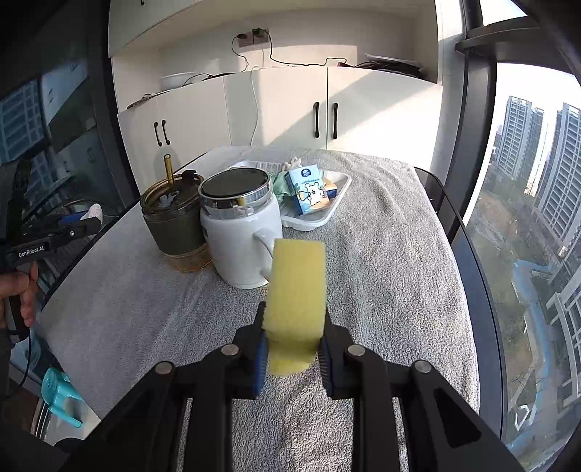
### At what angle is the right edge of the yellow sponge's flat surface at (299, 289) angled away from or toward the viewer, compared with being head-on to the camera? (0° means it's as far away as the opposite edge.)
Away from the viewer by 5°

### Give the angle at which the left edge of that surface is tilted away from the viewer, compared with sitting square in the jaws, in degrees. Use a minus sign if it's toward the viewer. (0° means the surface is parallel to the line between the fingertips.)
-3

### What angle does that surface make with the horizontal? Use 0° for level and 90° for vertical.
11°

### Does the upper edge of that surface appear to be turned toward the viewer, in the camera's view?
No

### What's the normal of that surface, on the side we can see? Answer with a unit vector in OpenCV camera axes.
x=0.05, y=-0.66, z=-0.75

